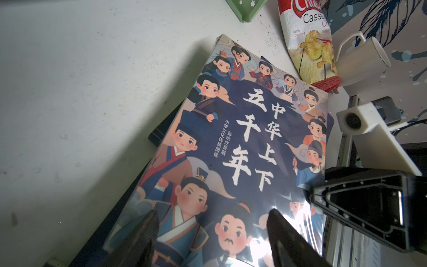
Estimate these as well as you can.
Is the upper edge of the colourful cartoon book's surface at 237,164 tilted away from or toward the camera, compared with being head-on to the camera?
away from the camera
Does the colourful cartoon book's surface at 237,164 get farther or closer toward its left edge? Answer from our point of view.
closer
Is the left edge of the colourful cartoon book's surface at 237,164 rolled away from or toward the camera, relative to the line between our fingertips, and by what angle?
19 deg toward the camera
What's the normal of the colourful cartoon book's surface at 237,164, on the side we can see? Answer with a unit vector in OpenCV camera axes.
x=0.34, y=-0.34, z=-0.88
